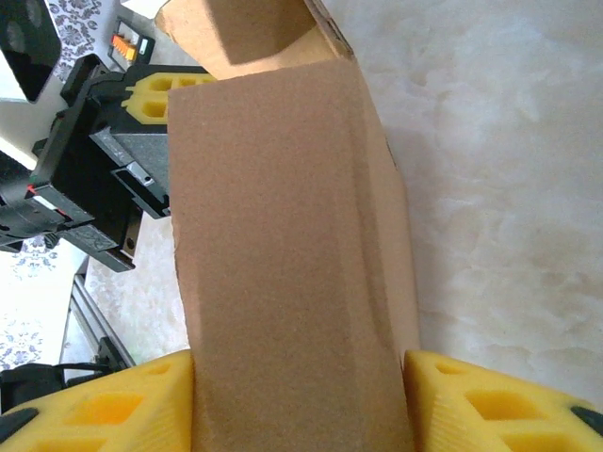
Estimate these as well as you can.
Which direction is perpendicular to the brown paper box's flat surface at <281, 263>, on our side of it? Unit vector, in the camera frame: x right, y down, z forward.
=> x=-0.18, y=-0.10, z=-0.98
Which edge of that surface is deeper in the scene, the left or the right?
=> the left edge
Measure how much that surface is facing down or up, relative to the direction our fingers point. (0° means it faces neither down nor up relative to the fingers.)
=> up by 31°
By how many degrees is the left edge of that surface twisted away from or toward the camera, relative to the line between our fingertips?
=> away from the camera by 11°
